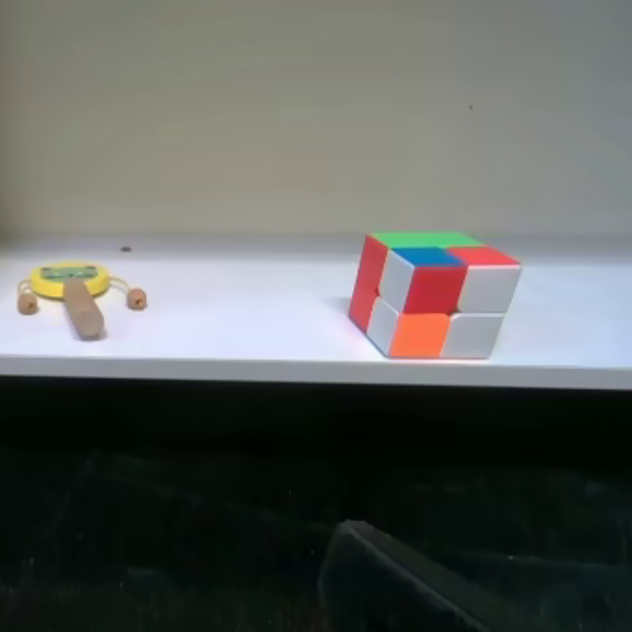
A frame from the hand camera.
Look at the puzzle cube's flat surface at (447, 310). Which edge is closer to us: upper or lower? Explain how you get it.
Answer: Normal (right, down, forward): x=0.28, y=0.43, z=-0.85
Result: the upper edge
